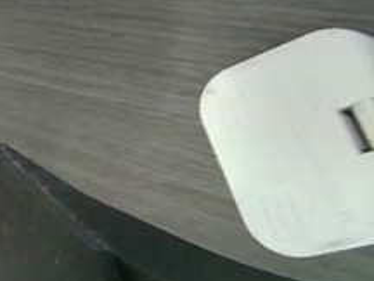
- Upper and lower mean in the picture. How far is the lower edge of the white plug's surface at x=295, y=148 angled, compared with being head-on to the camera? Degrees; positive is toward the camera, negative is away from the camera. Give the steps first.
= Normal (right, down, forward): x=-0.44, y=0.00, z=-0.90
Result: -1
